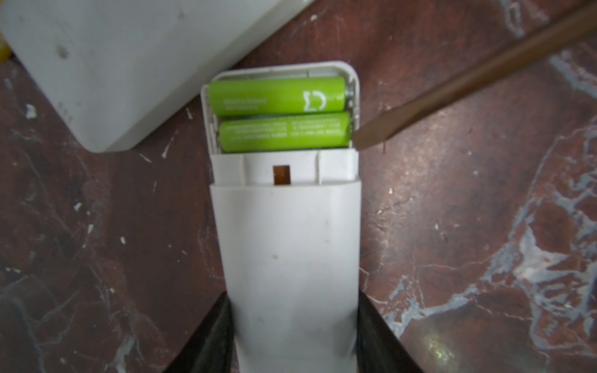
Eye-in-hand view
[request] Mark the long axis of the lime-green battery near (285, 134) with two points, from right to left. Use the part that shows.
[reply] (350, 131) and (218, 136)
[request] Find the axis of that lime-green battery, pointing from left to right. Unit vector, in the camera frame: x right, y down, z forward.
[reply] (1.00, -0.02, -0.05)
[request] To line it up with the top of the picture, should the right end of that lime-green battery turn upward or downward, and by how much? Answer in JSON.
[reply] {"turn": "down", "degrees": 2}
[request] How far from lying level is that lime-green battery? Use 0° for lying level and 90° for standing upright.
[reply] 3°
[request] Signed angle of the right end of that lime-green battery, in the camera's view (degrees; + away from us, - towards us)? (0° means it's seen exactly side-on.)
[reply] -7
